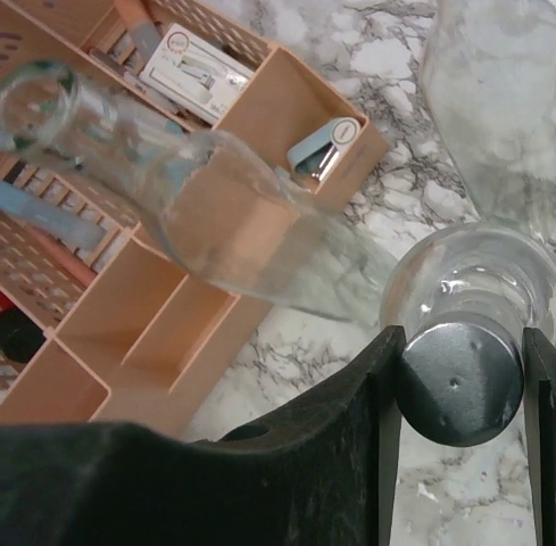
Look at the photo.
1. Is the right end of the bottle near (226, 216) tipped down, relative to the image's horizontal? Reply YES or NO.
YES
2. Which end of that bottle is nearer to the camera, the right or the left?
Left.
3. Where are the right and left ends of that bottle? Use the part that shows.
(379, 316) and (10, 75)
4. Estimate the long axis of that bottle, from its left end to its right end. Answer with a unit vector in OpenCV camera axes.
x=0.54, y=0.33, z=0.77
